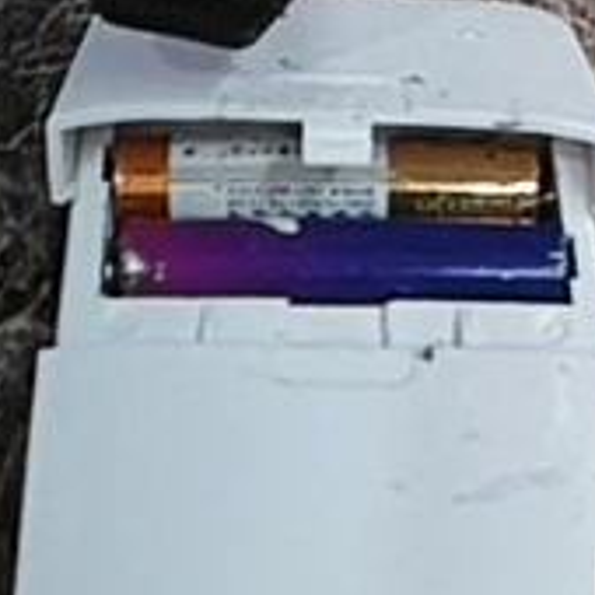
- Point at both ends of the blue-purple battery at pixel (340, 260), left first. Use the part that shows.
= (110, 260) and (569, 267)
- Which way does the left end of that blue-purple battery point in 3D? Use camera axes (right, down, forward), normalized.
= x=-1.00, y=-0.01, z=0.01
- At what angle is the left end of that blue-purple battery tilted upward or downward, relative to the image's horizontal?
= upward by 1 degree
